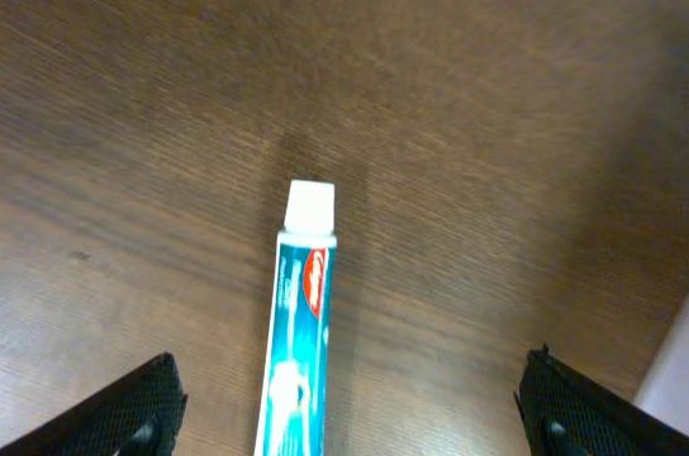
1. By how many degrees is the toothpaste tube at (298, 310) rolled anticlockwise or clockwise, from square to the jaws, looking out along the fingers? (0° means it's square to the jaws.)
4 deg clockwise
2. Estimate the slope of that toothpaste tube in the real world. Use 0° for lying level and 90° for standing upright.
2 deg
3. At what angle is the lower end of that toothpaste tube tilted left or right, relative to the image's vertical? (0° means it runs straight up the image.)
4 deg left
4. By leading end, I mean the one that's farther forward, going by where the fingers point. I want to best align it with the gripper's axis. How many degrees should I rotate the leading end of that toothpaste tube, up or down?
turn it 67 deg down
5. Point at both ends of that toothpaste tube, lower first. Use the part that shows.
(289, 455) and (307, 181)
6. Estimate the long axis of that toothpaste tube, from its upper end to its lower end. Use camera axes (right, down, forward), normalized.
[-0.07, 1.00, 0.06]
